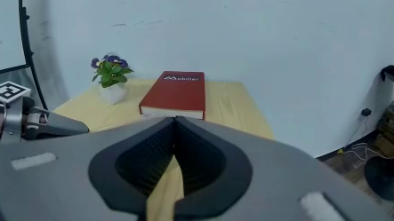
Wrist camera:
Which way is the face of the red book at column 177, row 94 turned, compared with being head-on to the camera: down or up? up
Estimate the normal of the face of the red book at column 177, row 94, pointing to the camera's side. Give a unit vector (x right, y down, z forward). x=0.03, y=-0.78, z=-0.62
